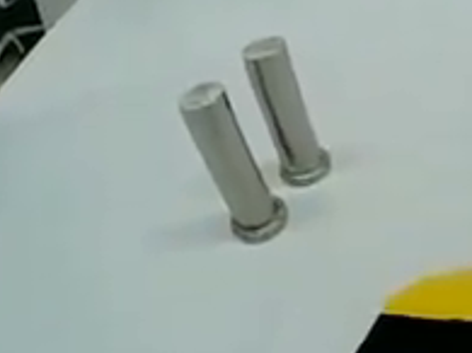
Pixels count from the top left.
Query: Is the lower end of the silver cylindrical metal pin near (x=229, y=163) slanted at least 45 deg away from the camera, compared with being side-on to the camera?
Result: no
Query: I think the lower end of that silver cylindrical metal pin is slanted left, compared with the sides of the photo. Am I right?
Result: no
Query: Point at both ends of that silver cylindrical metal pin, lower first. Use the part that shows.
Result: (x=270, y=237) and (x=195, y=86)
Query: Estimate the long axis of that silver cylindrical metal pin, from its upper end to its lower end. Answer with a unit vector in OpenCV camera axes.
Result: (0.39, 0.74, 0.55)
